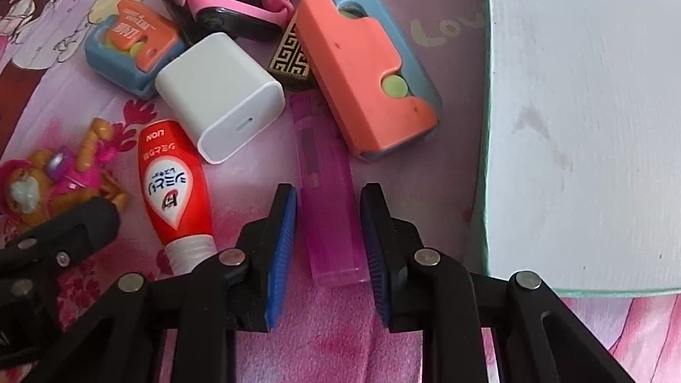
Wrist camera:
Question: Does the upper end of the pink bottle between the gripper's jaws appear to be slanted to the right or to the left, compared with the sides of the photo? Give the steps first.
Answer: Ends: upper (309,90); lower (340,285)
Result: to the left

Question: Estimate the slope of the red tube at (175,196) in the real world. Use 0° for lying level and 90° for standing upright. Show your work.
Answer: Ends: lower (194,272); upper (162,120)
Axis, upper to lower (right, down, forward): x=0.38, y=0.89, z=-0.25
Up: x=-0.07, y=-0.26, z=-0.96
Result: 1 degree

